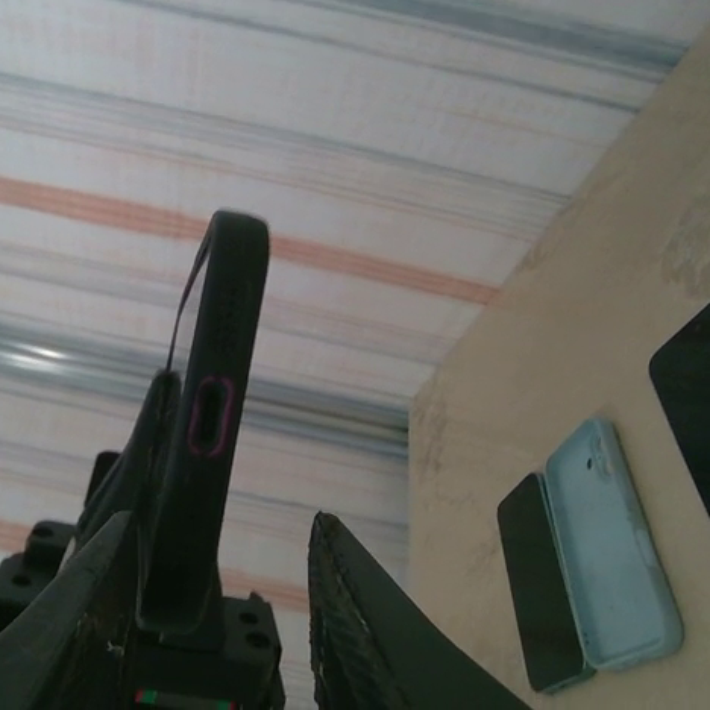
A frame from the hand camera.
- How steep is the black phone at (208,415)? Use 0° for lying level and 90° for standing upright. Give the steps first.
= Ends: upper (248,215); lower (164,632)
Axis, lower to upper (right, down, forward): (0.19, -0.98, 0.06)
Up: (-0.96, -0.21, -0.21)
Result: 1 degree.
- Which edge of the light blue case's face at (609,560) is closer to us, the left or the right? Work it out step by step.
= Normal (right, down, forward): (-0.96, -0.19, -0.21)
Result: Right.
